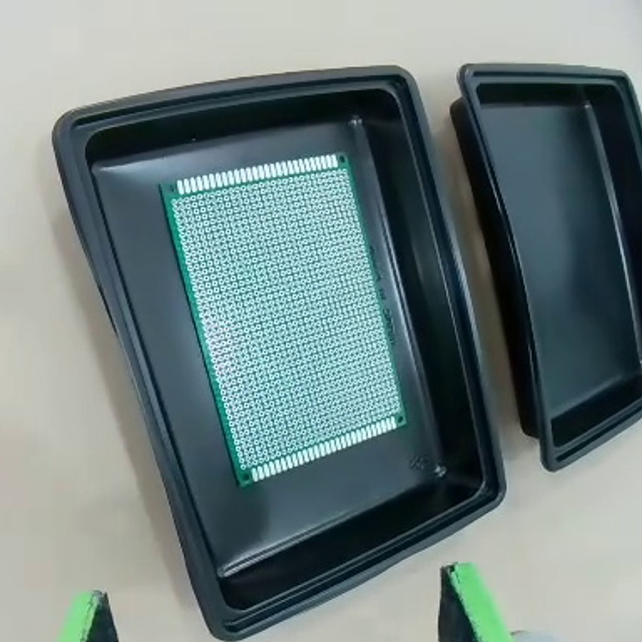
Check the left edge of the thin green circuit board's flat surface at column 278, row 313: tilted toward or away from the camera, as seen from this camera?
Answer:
toward the camera
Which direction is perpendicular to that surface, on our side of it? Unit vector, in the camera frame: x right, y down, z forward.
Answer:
[0.44, -0.01, -0.90]
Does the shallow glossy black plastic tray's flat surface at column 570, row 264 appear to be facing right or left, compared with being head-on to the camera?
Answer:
right
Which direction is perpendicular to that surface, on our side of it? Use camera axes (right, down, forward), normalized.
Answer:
[0.43, -0.01, -0.90]
